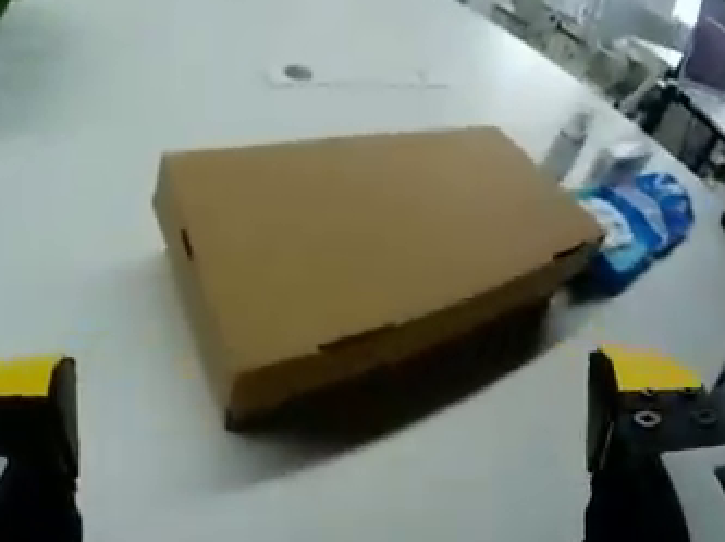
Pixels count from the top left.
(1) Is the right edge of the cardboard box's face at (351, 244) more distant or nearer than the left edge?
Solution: More distant.
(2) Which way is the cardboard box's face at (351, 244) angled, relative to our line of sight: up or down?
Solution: Up.
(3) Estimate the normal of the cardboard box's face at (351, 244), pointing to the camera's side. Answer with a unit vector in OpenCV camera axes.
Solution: (0.26, -0.60, -0.75)
